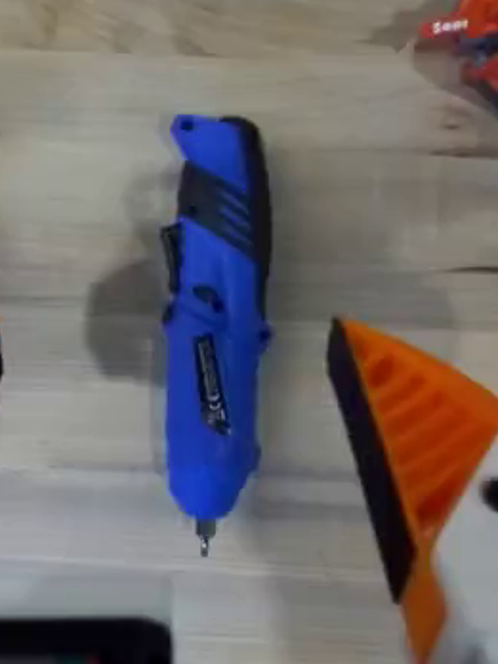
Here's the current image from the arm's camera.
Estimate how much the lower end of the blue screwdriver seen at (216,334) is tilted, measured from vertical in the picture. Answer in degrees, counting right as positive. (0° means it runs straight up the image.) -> -2
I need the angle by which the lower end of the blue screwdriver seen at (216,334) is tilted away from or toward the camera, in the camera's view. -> Away from the camera by 6 degrees.
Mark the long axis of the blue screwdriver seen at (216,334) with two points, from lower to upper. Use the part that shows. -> (208,556) and (224,115)
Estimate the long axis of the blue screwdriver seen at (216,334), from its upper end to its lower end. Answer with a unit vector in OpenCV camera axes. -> (-0.04, 1.00, 0.09)
